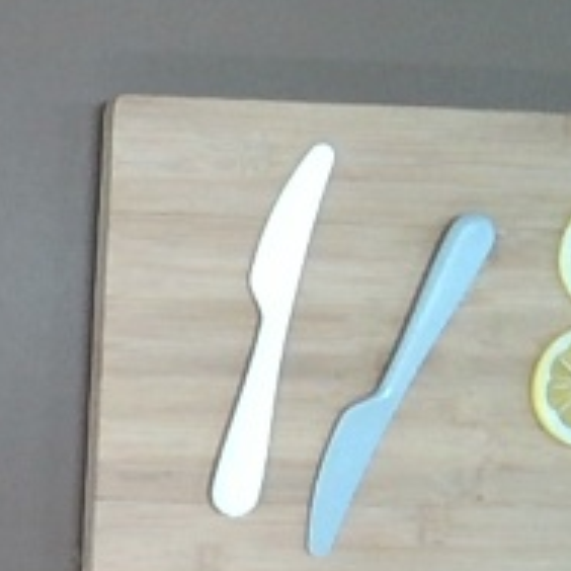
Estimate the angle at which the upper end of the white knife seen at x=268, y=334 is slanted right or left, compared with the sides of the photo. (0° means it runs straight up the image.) 11° right
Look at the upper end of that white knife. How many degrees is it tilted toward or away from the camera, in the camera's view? 5° away
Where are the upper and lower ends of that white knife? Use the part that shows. x=306, y=142 and x=233, y=516
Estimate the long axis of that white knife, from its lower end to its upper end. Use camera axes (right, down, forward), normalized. x=0.15, y=-0.98, z=0.12
